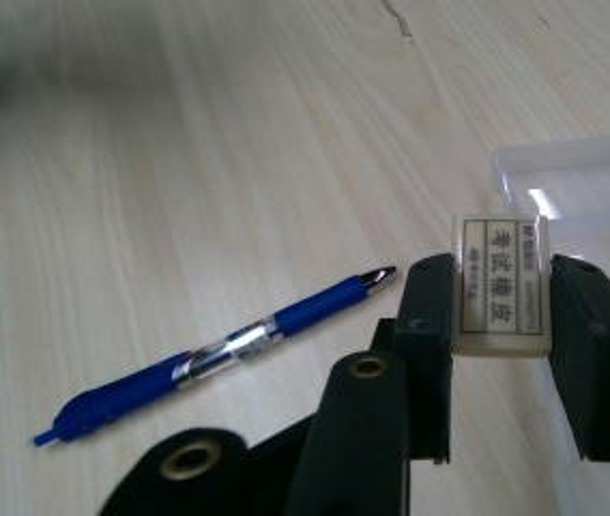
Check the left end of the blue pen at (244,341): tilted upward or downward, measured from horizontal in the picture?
Downward.
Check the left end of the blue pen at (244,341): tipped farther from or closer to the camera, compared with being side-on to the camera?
Farther from the camera.
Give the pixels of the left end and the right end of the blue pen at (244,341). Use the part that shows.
(33,439) and (397,271)
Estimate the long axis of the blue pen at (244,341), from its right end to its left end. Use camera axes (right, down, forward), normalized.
[-0.91, 0.41, 0.07]
